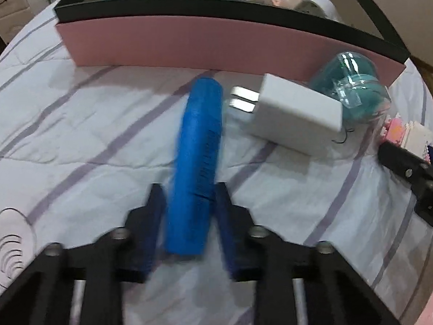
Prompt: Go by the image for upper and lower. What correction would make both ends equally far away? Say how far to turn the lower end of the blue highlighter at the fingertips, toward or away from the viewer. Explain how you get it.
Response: Ends: lower (181, 255); upper (207, 77)
Axis, upper to lower (right, down, forward): [-0.11, 0.96, -0.25]
Result: turn it 15° away from the viewer

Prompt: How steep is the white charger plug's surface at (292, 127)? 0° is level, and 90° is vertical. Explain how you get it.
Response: Normal (right, down, forward): [-0.32, 0.82, -0.47]
Up: [0.12, -0.34, -0.93]
Result: 83°

